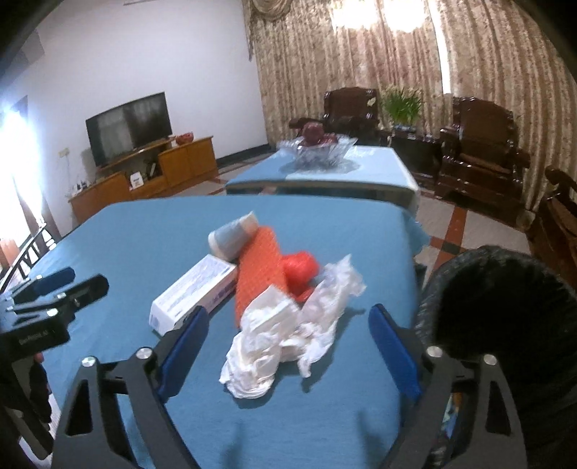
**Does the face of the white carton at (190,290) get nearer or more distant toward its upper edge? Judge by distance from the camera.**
more distant

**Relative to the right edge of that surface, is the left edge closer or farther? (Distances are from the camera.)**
farther

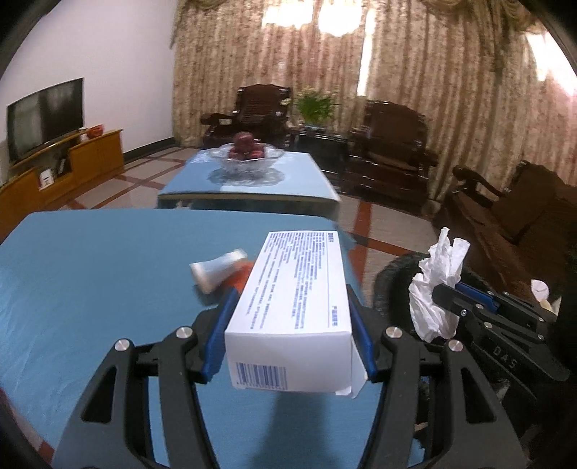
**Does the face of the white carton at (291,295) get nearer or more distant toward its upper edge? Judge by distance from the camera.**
more distant

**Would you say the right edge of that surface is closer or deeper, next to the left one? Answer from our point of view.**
closer

